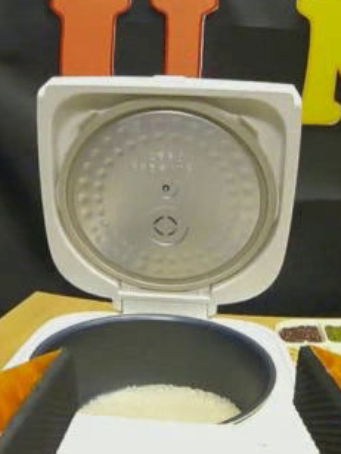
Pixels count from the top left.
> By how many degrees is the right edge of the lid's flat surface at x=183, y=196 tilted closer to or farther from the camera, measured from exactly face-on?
closer by 4°
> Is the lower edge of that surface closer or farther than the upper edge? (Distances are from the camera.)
farther
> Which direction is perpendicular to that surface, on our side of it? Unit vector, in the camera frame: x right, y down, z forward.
[-0.08, 0.43, -0.90]
